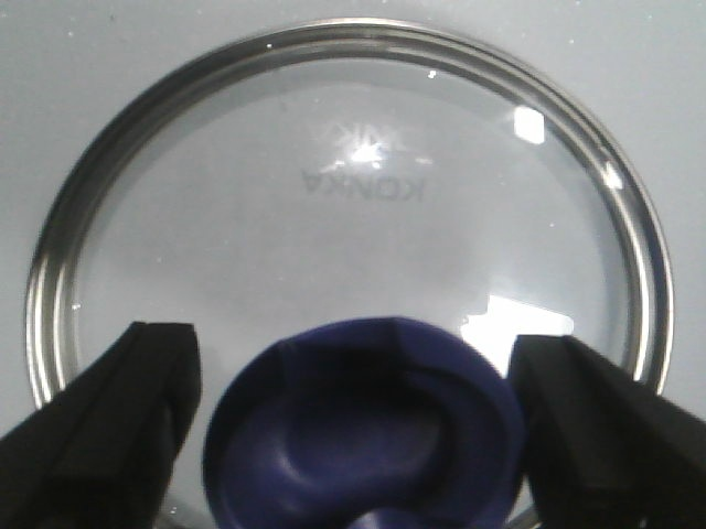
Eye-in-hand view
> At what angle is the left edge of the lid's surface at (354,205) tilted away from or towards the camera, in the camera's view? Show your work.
Normal (right, down, forward): [0.04, 0.25, -0.97]
Result: 2 degrees towards the camera
